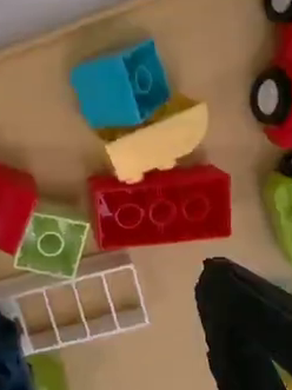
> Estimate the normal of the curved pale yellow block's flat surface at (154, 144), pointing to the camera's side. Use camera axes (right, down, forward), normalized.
x=0.30, y=0.36, z=-0.88
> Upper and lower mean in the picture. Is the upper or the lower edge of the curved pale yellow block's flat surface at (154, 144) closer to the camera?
upper
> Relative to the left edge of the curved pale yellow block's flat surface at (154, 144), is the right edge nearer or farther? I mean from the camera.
farther
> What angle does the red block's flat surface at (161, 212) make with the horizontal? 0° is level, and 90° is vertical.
1 degree
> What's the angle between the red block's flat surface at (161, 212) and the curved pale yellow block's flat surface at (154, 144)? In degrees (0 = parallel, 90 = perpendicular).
2 degrees
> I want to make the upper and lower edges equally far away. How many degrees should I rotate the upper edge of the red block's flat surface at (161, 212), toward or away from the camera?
turn it 22 degrees away from the camera
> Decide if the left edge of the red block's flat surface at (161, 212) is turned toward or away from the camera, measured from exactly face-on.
toward
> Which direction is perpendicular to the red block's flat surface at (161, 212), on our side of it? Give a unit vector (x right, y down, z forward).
x=0.29, y=0.33, z=-0.90
